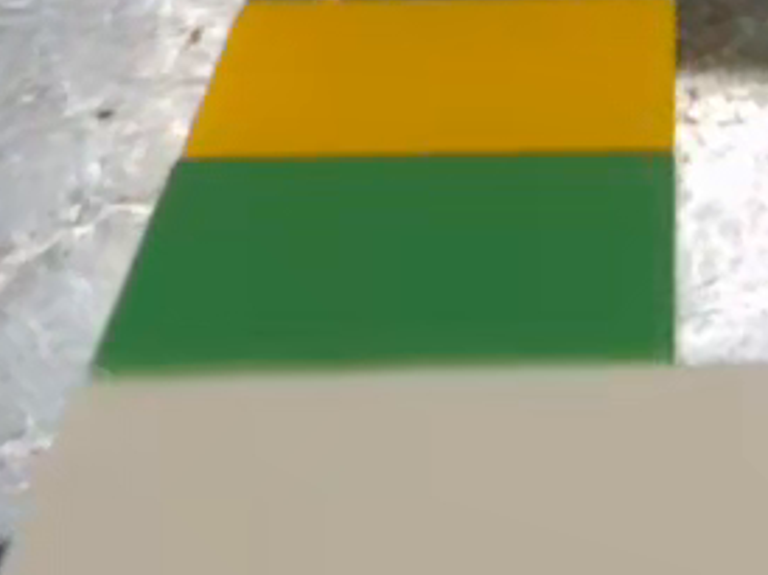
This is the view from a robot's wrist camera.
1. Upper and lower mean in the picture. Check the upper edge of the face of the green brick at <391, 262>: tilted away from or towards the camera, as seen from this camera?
Away from the camera.
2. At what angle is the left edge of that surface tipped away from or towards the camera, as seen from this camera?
1 degree away from the camera.
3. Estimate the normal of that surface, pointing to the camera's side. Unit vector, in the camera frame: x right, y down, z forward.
x=-0.02, y=-0.79, z=-0.62
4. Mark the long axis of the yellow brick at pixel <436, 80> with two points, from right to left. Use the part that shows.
<676, 71> and <186, 89>
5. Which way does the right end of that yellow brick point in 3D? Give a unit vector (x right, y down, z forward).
x=1.00, y=-0.02, z=-0.01
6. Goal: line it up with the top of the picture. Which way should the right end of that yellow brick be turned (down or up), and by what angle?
Turn it 2 degrees down.
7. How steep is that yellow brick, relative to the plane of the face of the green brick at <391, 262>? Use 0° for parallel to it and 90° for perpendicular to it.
1 degree.
